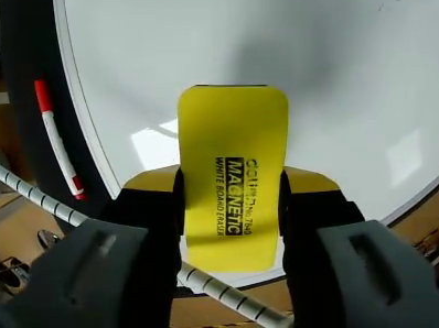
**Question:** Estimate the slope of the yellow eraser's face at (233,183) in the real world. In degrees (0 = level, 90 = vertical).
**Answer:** 1 deg

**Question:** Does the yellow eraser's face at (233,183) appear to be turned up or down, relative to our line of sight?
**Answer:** down

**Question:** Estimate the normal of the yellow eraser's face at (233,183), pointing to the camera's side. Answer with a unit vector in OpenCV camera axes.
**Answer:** [-0.04, 0.35, -0.94]

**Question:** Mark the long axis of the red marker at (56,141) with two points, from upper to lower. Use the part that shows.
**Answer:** (38,80) and (82,200)

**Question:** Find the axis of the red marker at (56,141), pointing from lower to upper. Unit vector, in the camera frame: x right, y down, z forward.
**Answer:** [-0.35, -0.88, -0.32]

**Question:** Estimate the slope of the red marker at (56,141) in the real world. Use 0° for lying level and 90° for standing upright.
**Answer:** 1 deg

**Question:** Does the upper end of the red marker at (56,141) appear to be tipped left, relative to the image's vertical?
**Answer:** yes

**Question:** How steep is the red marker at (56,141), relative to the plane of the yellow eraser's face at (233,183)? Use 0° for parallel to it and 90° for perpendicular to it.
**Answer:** 1 deg

